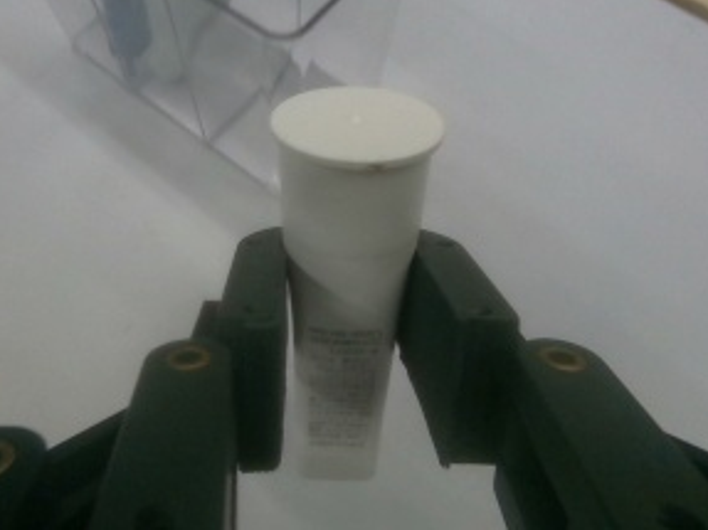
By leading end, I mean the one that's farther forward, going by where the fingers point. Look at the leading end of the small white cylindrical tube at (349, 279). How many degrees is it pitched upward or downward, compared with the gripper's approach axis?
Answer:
Down by 70 deg
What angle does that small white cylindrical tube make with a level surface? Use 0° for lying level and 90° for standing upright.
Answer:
61 deg
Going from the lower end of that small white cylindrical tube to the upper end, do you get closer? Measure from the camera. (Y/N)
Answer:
Y
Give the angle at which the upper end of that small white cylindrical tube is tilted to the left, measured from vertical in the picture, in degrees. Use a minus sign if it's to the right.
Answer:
-3
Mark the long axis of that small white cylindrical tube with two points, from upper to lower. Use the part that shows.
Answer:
(358, 88) and (338, 479)
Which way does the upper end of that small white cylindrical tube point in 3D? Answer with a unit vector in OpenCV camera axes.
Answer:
[0.05, -0.75, -0.66]
